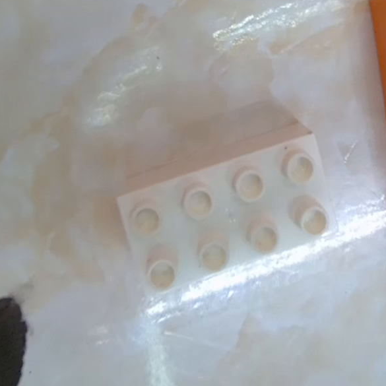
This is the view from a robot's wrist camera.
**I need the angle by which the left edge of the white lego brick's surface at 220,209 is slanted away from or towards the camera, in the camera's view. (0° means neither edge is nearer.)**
5 degrees towards the camera

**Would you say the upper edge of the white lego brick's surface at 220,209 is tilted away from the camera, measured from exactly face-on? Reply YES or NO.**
NO

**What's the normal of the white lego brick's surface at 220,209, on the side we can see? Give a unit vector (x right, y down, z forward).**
[0.03, 0.22, -0.97]

